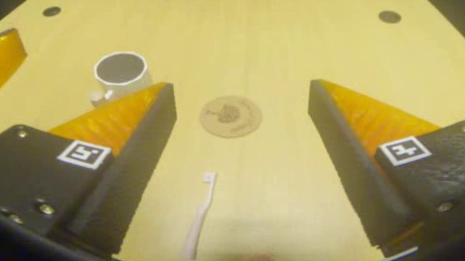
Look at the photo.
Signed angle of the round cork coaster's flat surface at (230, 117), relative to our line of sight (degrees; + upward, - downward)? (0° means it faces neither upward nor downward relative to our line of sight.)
31
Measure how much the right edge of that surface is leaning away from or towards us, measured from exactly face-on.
2 degrees towards us
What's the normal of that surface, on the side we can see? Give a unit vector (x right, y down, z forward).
x=-0.03, y=-0.47, z=-0.88
